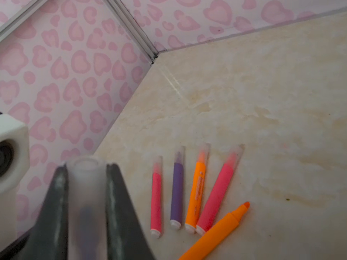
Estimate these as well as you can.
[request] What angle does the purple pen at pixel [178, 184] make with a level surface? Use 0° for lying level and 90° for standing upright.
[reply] 2°.
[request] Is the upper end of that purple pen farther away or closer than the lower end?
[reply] Farther away.
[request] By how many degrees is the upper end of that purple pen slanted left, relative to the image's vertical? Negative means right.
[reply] -3
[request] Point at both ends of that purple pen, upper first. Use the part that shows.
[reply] [179, 145] and [175, 228]
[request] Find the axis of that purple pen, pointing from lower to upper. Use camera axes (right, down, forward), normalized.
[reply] (0.10, -0.69, 0.72)
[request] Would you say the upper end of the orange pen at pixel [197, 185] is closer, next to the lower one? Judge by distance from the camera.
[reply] Nope.
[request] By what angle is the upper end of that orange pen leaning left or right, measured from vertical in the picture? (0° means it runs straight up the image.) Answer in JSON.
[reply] {"direction": "right", "degrees": 10}
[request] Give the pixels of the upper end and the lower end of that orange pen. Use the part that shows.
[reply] [205, 142] and [189, 233]
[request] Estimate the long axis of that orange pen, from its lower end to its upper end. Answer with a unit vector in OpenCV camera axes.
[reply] (0.26, -0.73, 0.63)
